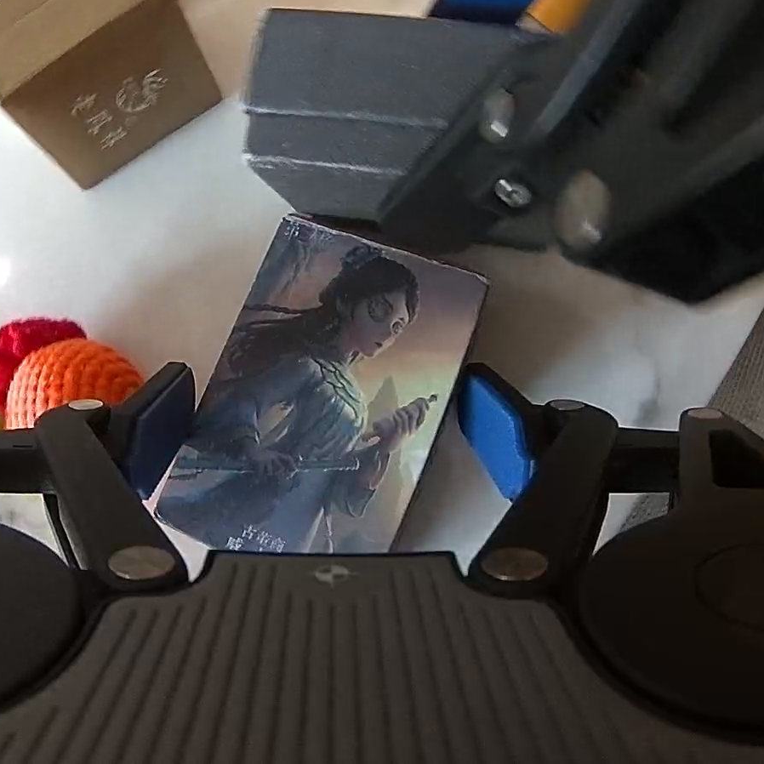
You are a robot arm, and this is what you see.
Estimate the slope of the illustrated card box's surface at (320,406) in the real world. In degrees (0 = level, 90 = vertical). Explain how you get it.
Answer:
Normal (right, down, forward): [-0.11, 0.00, -0.99]
Up: [-0.04, -0.16, -0.99]
Result: 9 degrees
